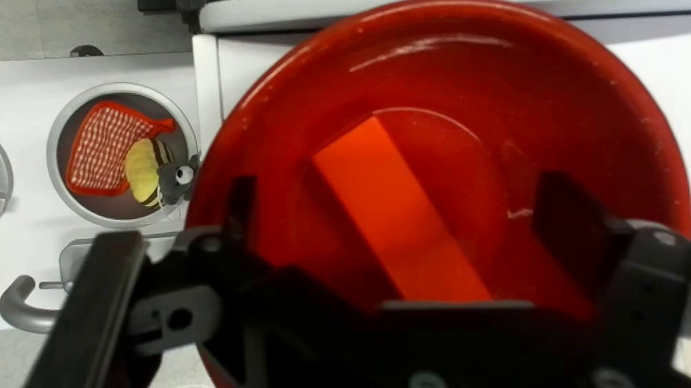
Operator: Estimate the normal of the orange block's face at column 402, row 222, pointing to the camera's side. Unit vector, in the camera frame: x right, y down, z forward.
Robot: (0.18, 0.21, -0.96)
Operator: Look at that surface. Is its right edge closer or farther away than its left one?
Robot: farther away
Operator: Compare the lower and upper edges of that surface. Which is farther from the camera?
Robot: the lower edge
